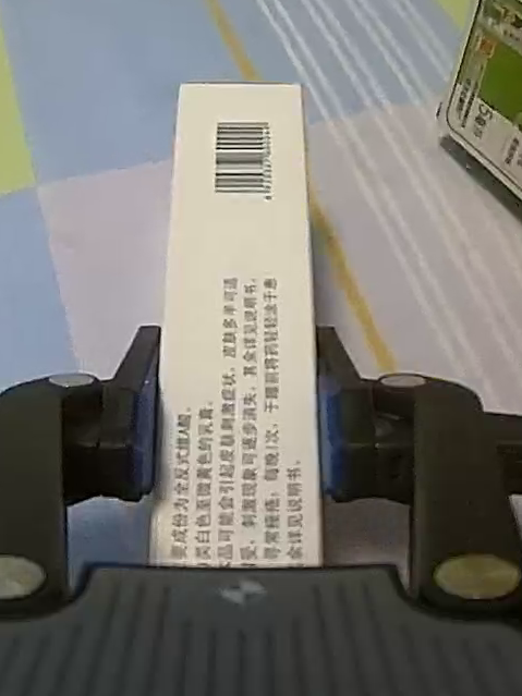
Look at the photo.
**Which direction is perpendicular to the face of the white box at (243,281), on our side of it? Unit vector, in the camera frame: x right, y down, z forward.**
x=0.02, y=-0.42, z=-0.91

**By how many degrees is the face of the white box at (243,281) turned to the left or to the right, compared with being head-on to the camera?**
0 deg

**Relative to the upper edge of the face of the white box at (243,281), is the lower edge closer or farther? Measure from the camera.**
closer

